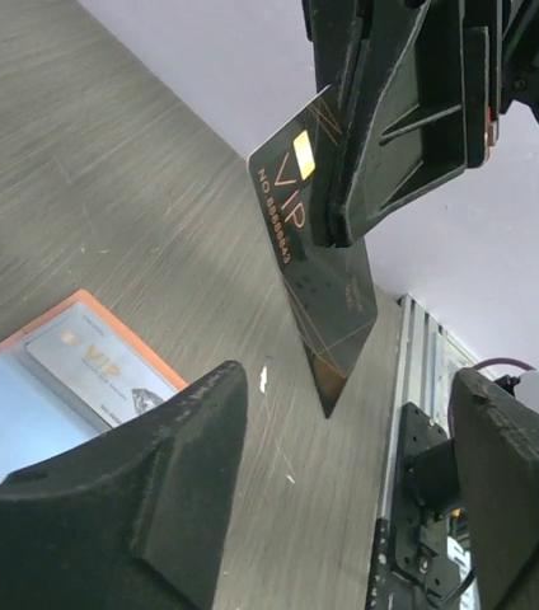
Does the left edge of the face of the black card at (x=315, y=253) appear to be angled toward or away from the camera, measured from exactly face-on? Toward the camera
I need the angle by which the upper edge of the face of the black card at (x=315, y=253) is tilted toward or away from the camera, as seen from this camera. Toward the camera by 1°
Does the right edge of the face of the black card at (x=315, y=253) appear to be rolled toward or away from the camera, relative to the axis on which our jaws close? Away from the camera
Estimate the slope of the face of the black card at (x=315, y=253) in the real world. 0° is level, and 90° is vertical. 36°
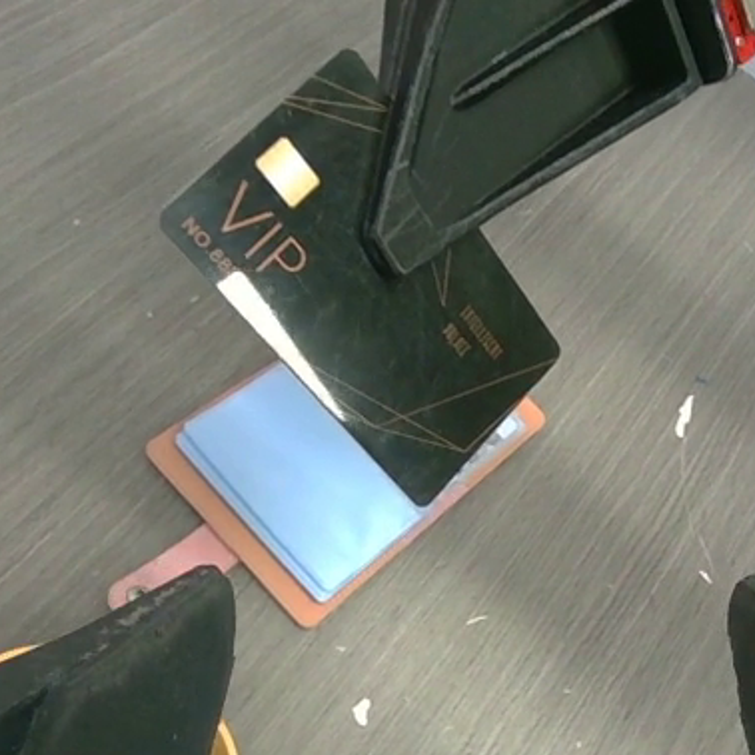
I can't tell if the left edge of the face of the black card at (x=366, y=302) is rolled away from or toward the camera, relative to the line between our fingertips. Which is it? Toward the camera
